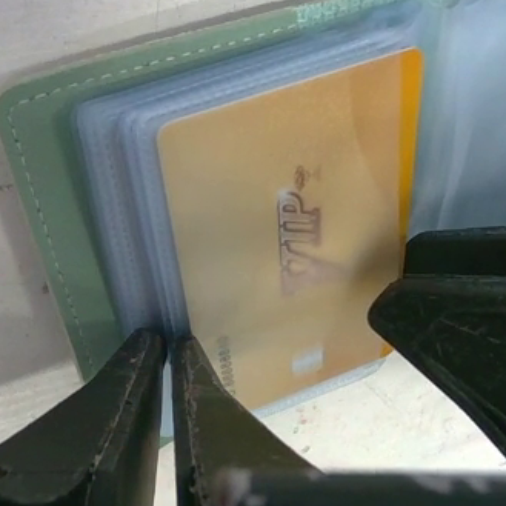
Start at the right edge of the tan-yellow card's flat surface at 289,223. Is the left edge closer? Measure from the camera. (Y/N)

Y

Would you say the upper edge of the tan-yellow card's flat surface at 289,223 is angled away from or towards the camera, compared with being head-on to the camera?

towards the camera

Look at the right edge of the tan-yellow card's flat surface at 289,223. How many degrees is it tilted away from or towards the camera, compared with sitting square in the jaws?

19° away from the camera

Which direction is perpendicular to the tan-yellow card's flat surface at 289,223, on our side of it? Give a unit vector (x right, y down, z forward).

[0.39, 0.52, -0.76]

